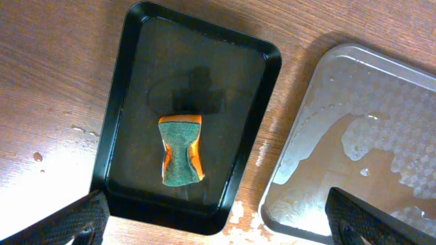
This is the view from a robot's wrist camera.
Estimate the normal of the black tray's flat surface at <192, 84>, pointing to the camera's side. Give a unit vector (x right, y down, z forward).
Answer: [0.08, 0.21, -0.97]
